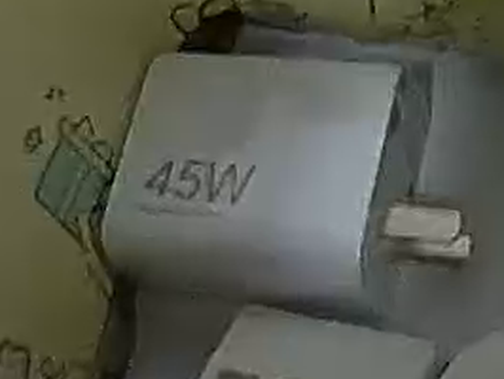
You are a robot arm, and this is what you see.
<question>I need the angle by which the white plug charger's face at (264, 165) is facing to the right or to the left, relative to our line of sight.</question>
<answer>21 degrees to the left</answer>
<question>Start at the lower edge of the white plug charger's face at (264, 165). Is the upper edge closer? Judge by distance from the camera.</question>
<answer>no</answer>
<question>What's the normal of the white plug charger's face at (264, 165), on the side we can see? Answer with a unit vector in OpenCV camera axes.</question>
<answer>[-0.34, -0.40, -0.85]</answer>
